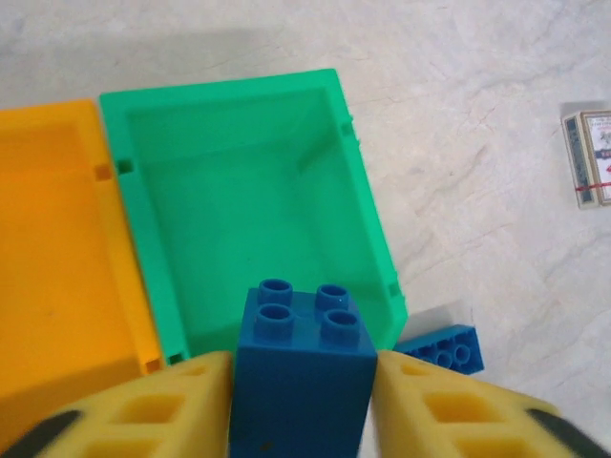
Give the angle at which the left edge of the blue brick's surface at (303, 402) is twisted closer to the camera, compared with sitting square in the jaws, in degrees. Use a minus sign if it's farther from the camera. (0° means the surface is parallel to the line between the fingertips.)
4

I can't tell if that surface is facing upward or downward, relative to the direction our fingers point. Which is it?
up

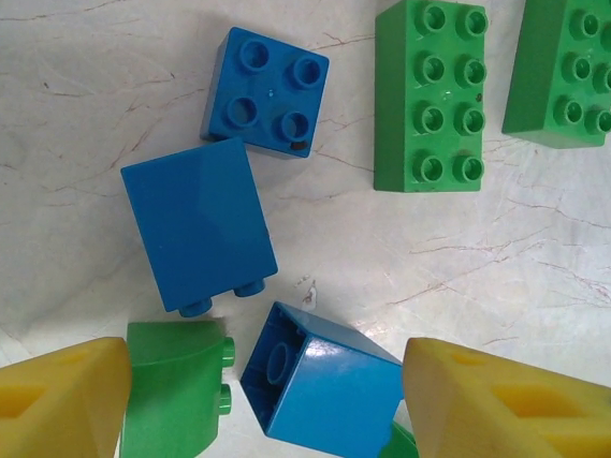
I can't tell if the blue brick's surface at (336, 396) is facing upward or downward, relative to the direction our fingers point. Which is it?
up

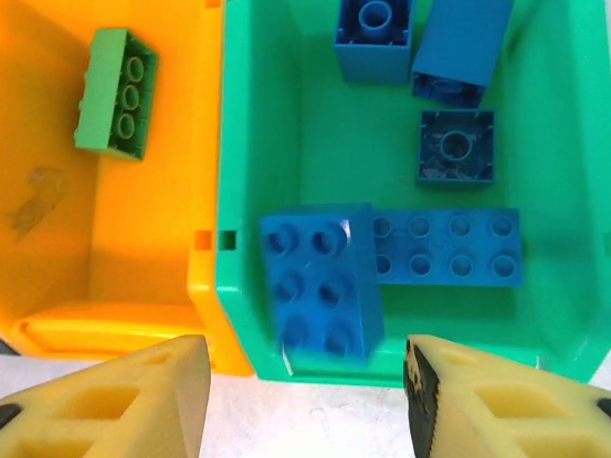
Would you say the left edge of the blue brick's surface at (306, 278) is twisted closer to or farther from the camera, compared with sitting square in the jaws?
farther

